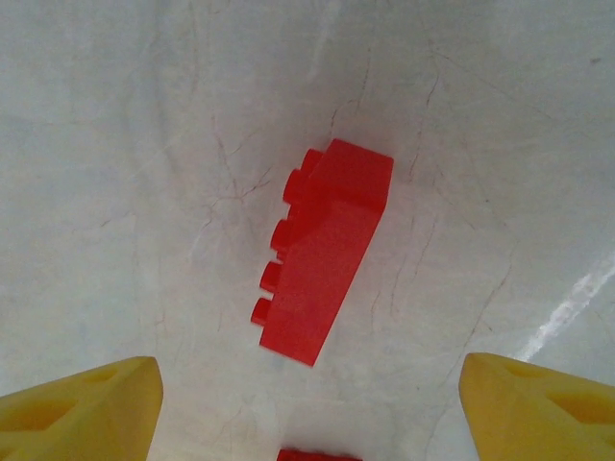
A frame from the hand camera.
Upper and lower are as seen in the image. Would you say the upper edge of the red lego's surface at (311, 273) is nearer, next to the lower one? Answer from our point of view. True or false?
true
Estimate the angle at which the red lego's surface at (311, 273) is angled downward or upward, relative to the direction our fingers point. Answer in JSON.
{"direction": "down", "degrees": 5}
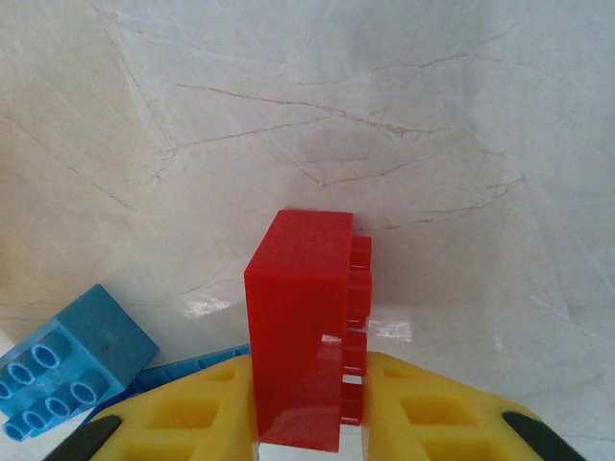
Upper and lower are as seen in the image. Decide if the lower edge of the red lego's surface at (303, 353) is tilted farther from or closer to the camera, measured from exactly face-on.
farther
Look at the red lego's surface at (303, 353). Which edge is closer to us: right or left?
right
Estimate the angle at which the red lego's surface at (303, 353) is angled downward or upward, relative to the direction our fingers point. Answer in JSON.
{"direction": "up", "degrees": 2}
